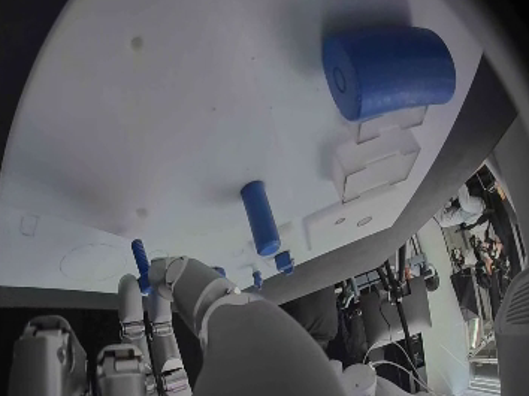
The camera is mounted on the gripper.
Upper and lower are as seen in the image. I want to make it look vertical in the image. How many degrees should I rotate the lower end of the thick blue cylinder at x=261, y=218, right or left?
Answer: Turn it left by 16 degrees.
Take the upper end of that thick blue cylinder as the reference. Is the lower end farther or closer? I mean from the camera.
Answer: Closer.
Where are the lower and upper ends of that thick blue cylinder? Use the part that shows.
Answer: x=271, y=254 and x=250, y=182
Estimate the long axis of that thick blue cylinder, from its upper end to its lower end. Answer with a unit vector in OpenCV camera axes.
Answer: x=0.31, y=0.80, z=-0.52
